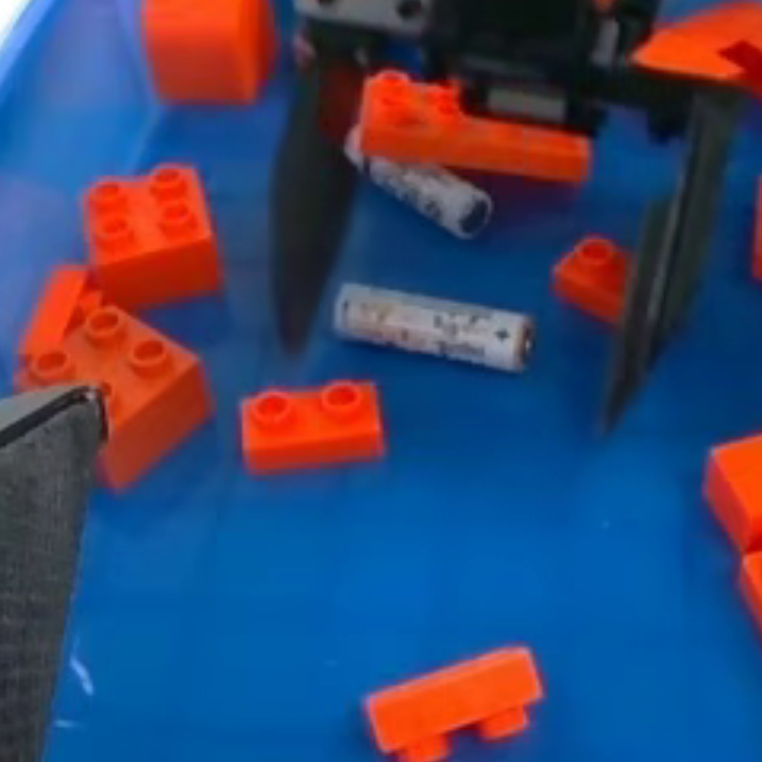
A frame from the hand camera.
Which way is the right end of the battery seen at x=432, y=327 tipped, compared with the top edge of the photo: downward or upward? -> Down.
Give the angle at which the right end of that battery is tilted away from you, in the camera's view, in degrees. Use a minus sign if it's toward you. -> -15
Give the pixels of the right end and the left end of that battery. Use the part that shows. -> x=531, y=347 and x=333, y=308
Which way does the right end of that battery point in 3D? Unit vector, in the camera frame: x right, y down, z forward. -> [0.94, 0.20, -0.28]
